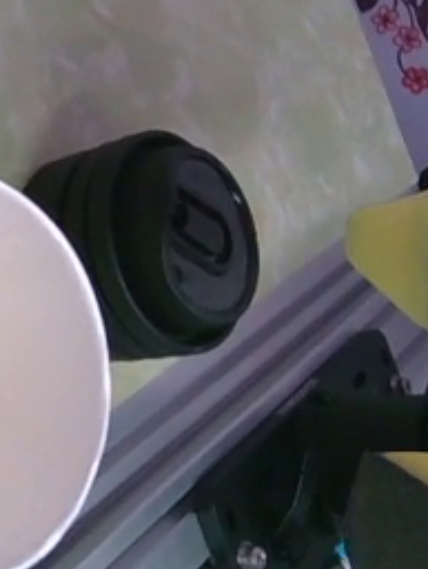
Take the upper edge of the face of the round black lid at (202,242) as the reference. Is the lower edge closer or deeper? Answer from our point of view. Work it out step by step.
Normal (right, down, forward): x=0.85, y=-0.11, z=-0.52
Result: Closer
